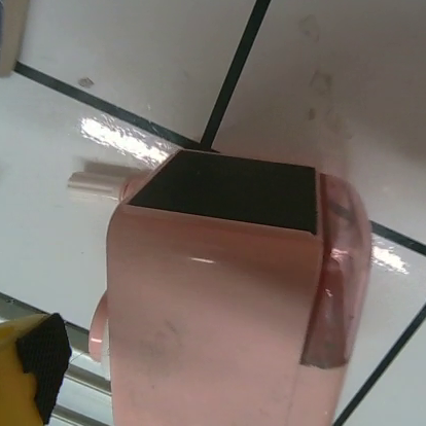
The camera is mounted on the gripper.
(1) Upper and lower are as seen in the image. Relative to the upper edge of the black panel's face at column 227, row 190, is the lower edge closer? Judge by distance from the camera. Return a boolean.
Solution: true
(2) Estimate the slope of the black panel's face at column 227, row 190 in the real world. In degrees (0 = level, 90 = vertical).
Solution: 90 degrees
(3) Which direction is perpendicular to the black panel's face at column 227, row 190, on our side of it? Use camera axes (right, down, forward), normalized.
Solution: (0.04, -0.89, -0.45)
